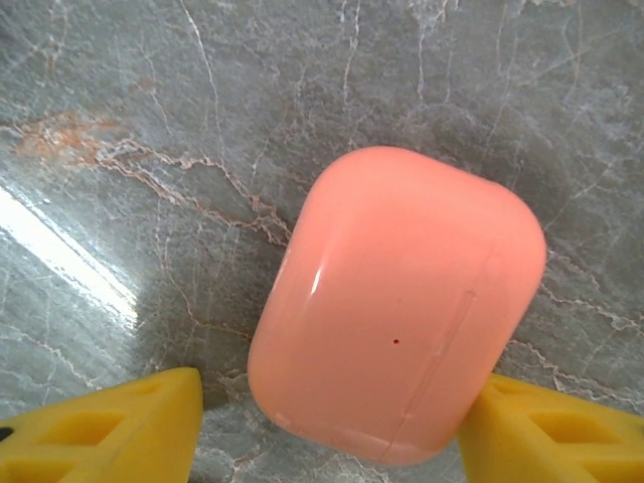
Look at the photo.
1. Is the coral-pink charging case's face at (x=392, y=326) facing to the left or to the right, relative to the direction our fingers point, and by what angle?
1 degree left
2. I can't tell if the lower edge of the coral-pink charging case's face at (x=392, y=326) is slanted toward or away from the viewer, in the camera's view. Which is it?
Away
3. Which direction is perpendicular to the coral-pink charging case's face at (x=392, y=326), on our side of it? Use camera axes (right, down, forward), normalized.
x=-0.02, y=0.27, z=-0.96
